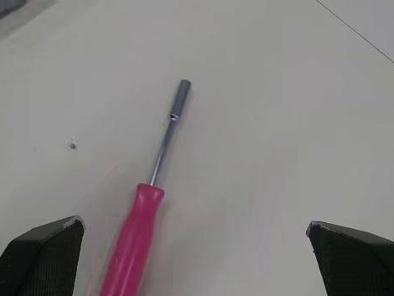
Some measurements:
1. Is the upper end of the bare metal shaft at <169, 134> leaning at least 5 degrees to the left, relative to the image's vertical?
No
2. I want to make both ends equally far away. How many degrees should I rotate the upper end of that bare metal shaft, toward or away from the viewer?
Turn it 27 degrees toward the viewer
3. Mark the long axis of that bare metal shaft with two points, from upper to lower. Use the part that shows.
<186, 80> and <152, 185>
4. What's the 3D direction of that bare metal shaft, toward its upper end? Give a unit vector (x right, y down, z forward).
x=0.25, y=-0.87, z=0.42
